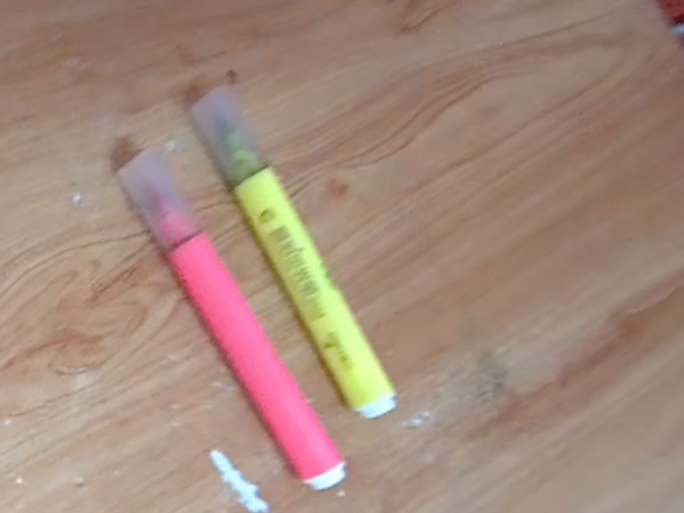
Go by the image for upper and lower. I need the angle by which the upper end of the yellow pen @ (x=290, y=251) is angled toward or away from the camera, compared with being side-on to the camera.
0°
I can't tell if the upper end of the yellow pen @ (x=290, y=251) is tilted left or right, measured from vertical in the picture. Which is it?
left
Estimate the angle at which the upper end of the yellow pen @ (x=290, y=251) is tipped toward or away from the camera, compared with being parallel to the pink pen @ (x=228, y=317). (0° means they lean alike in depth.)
1° away from the camera
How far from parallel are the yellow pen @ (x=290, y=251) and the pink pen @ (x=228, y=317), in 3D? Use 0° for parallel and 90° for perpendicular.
3°
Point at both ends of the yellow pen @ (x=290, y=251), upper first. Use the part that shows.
(x=205, y=94) and (x=379, y=415)
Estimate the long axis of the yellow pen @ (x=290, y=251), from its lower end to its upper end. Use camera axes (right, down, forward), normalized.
[-0.47, -0.88, -0.04]
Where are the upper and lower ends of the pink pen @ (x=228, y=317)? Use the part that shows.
(x=133, y=158) and (x=329, y=488)
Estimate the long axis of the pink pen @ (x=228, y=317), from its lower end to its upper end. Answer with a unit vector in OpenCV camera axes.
[-0.51, -0.86, -0.06]
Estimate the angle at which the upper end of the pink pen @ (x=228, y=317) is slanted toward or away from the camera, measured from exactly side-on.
3° toward the camera
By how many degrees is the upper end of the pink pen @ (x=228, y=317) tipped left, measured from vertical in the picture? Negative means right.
31
